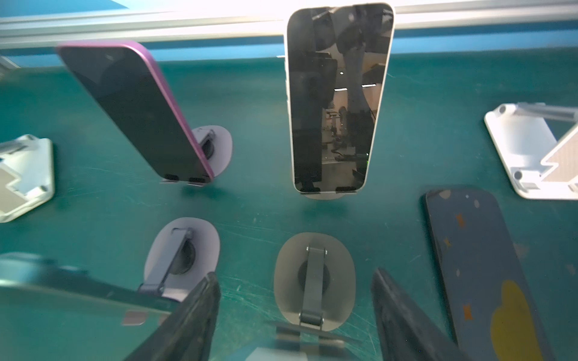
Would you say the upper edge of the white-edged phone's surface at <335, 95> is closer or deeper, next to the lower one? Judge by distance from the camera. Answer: closer
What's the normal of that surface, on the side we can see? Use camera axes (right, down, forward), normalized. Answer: (-0.07, 0.63, -0.78)
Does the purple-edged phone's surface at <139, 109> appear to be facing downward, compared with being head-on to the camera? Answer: yes
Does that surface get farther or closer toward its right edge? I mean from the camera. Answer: closer
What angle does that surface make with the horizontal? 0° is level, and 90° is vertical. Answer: 76 degrees
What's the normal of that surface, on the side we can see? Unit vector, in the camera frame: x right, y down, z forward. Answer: (-0.11, 0.80, -0.58)
